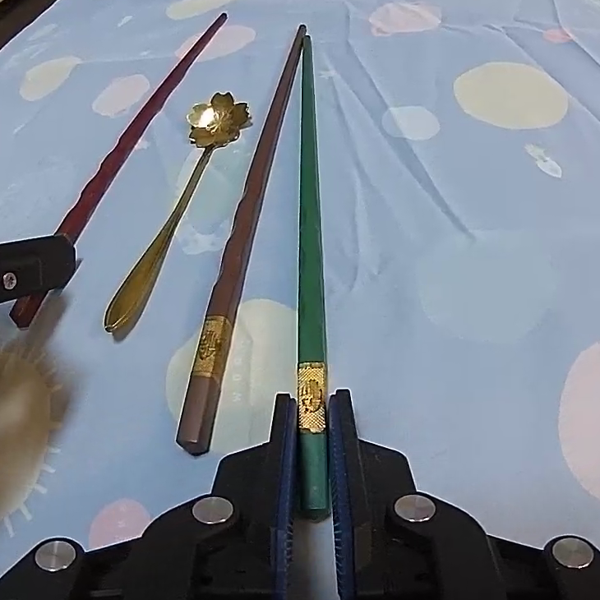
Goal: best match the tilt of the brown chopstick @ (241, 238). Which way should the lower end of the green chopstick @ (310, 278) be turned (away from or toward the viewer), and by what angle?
turn it 2 degrees away from the viewer
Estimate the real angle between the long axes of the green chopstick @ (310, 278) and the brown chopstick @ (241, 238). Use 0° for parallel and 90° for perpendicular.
7 degrees
